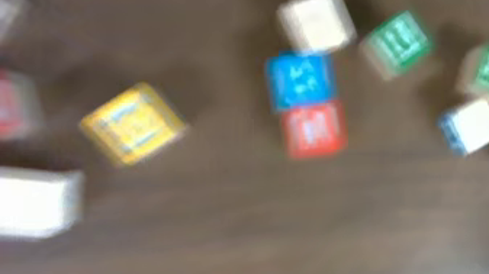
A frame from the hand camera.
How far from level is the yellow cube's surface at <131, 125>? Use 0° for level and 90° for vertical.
1°
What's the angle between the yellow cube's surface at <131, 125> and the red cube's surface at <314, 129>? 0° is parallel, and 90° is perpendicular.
1°
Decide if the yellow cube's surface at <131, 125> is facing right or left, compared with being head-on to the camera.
Left
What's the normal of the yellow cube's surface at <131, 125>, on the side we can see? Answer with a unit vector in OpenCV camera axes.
(-0.07, 0.00, -1.00)
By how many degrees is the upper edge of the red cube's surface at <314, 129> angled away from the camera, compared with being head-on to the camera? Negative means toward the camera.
2
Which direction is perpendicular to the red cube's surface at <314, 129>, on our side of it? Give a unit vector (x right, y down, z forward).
(-0.07, -0.02, -1.00)
